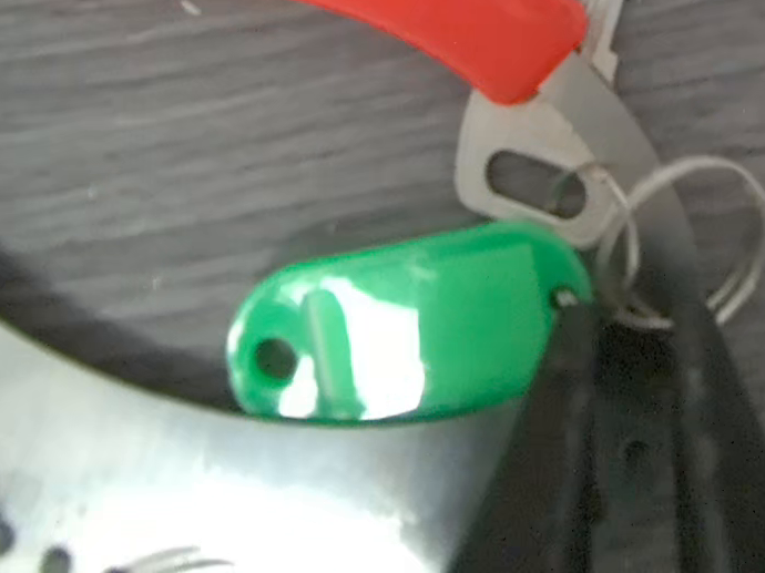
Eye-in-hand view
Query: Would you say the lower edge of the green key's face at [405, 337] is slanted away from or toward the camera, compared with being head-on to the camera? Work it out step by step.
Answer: Normal (right, down, forward): (-0.34, 0.32, -0.89)
Result: Away.
